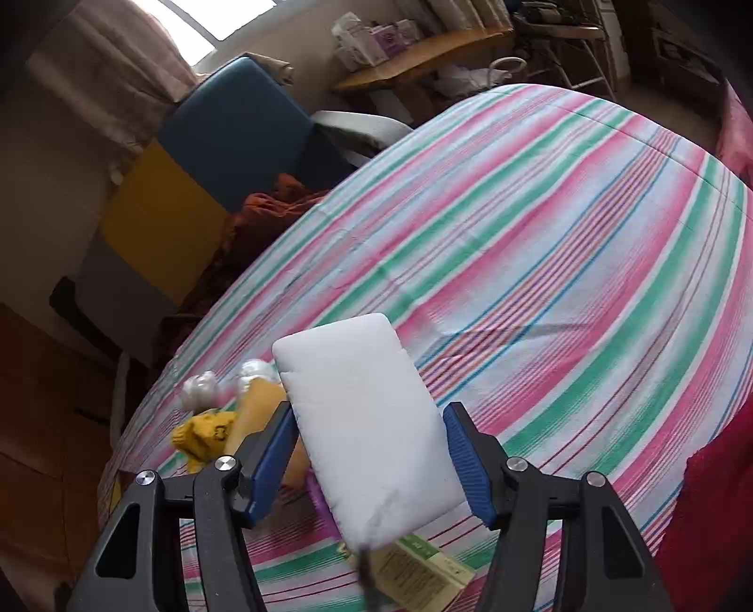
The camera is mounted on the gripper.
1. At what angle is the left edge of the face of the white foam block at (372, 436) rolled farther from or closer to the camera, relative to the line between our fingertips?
closer by 7°
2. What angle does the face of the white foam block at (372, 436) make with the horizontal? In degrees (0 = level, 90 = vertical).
37°
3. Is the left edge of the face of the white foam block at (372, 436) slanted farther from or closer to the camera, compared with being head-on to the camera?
closer
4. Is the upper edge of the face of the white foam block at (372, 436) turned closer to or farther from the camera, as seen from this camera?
farther
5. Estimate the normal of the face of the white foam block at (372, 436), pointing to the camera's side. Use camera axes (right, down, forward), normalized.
x=0.15, y=-0.58, z=-0.80
